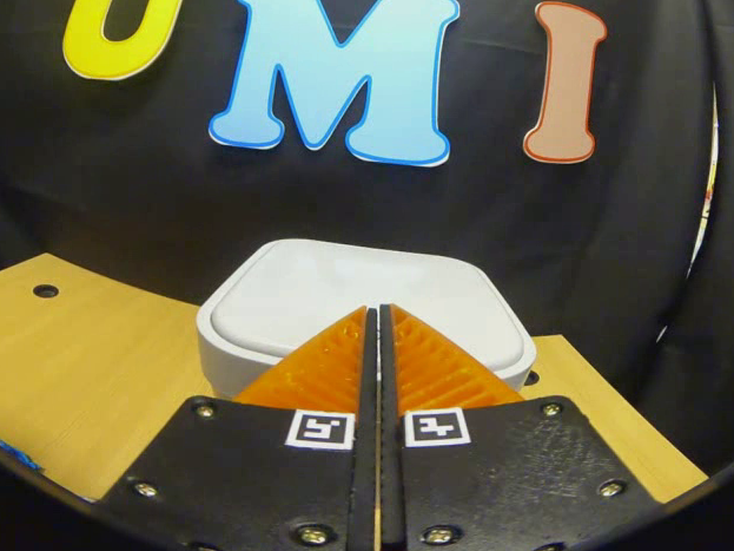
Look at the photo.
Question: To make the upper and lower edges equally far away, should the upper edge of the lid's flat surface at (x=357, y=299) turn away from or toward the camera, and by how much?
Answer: turn it toward the camera by 62°

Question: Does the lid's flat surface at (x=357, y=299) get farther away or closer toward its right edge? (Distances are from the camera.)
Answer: farther away

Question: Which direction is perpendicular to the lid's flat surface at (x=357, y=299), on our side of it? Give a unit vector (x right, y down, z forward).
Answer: (0.14, -0.91, -0.40)

